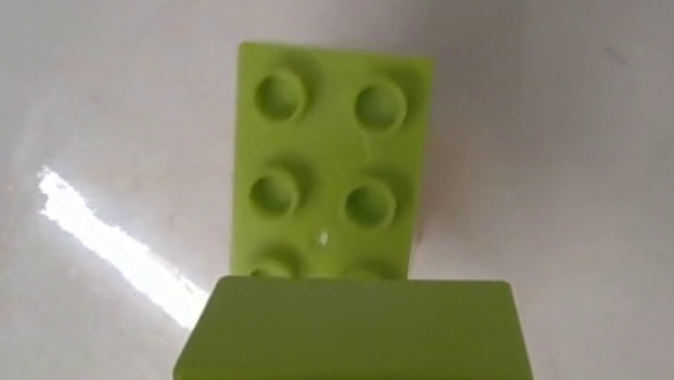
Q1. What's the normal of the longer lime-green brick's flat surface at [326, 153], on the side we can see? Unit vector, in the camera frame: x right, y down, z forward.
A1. [-0.09, 0.17, -0.98]

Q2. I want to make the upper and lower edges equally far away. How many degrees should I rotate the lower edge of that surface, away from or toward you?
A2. turn it 7° toward me

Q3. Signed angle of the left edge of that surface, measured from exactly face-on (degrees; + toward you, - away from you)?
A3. -6

